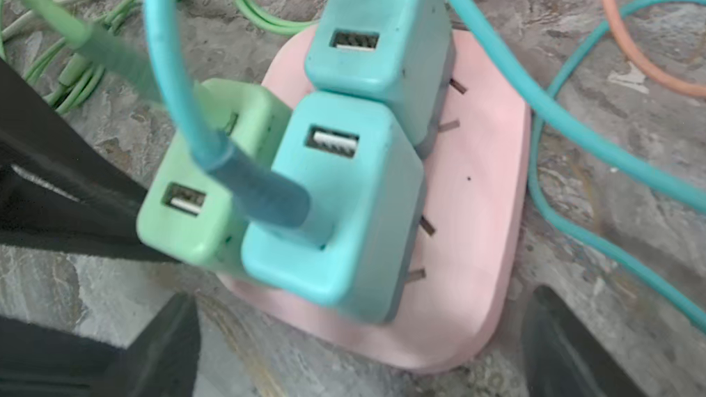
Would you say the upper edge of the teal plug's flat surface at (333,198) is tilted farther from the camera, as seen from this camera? Yes
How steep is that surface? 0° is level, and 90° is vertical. 6°
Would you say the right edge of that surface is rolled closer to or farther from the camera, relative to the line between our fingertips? Closer
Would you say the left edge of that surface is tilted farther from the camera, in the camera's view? Yes
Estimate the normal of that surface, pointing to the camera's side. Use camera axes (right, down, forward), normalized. x=-0.26, y=-0.25, z=-0.93
